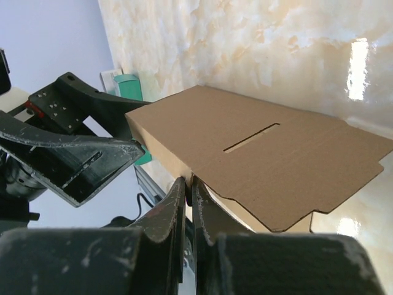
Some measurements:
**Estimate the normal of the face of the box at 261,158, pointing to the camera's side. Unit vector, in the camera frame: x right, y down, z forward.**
x=-0.21, y=-0.83, z=-0.52

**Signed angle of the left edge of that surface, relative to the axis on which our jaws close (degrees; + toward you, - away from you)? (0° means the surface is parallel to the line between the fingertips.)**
-13

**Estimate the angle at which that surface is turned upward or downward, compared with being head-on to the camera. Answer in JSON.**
{"direction": "up", "degrees": 54}

